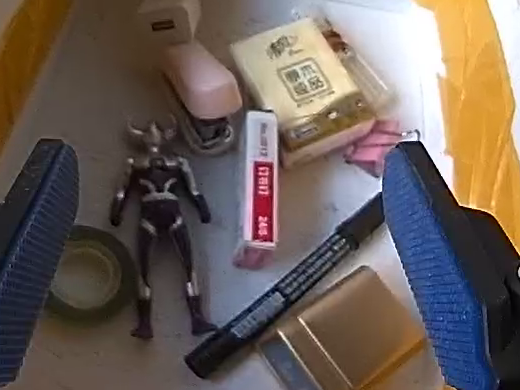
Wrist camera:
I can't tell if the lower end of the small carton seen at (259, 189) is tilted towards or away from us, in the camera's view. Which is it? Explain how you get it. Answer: Ends: lower (257, 267); upper (260, 110)
Axis, upper to lower (right, down, forward): x=-0.01, y=0.93, z=-0.37
Result: towards
